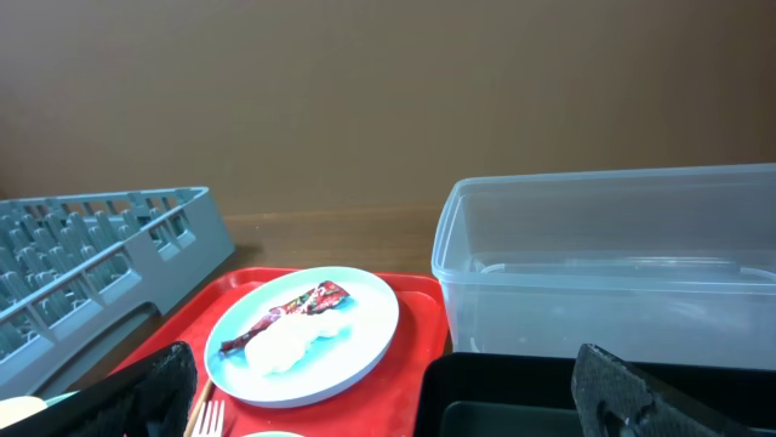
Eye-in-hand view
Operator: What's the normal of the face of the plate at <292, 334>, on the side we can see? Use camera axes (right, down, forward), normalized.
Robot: (-0.12, -0.87, -0.48)
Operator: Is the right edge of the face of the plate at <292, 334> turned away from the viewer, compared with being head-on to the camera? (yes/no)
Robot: no
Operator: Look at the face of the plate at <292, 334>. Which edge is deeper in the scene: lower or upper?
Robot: the upper edge
